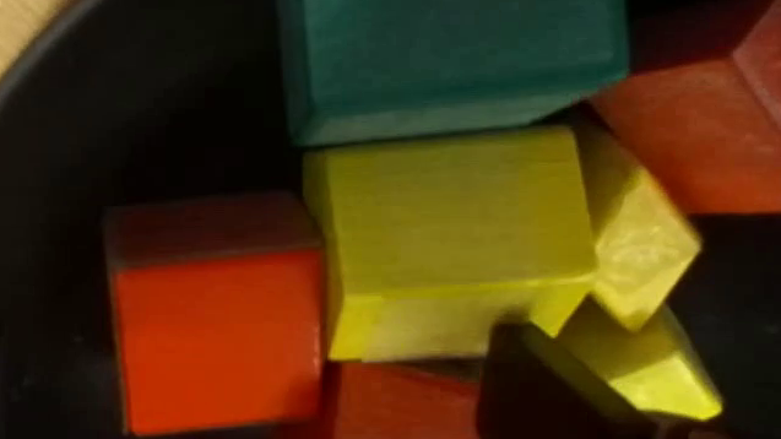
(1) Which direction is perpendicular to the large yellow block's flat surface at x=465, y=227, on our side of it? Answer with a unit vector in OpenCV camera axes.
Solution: (0.23, -0.18, -0.96)
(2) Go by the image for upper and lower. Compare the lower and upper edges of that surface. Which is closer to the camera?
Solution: the lower edge
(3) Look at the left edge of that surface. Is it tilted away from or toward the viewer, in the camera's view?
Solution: toward the viewer
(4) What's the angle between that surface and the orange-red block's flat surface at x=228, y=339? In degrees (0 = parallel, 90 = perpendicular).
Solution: 36°
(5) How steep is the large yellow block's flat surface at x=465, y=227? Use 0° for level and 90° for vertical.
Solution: 34°
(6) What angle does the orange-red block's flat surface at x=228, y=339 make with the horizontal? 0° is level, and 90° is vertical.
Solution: 7°
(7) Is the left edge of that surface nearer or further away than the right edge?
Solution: nearer
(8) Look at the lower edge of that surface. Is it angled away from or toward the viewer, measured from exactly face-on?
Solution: away from the viewer
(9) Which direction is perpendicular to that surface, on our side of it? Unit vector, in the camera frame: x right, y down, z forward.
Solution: (0.36, 0.41, -0.84)
